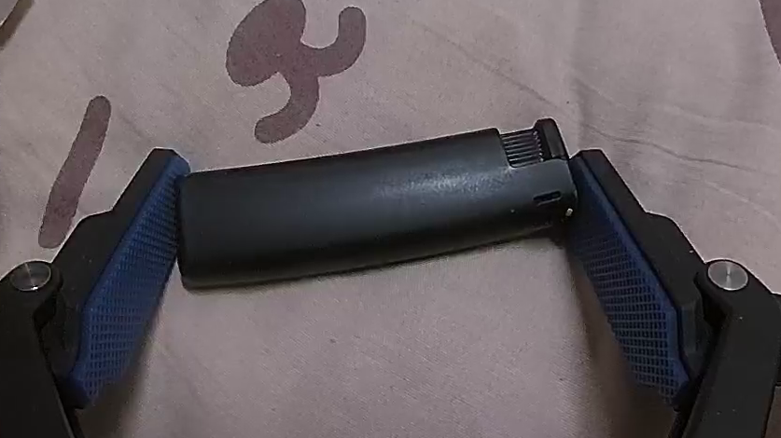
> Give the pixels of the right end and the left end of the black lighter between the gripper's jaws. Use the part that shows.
(571, 167) and (174, 238)
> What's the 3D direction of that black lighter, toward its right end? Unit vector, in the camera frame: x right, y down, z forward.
[0.98, -0.19, 0.06]
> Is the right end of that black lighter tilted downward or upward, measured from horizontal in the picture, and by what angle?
10 deg upward
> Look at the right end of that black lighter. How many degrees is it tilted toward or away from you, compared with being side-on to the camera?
2 deg away from me
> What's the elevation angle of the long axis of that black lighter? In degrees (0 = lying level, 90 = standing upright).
1 deg
